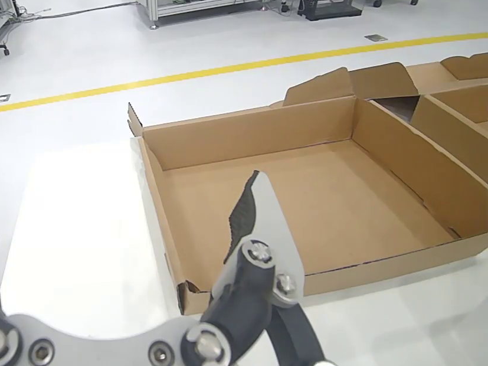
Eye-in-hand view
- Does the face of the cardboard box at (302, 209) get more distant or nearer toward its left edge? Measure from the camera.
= Nearer.
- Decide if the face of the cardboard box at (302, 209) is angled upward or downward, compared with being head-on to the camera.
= Up.
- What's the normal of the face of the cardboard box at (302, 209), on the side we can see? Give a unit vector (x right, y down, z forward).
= [0.13, -0.70, -0.70]
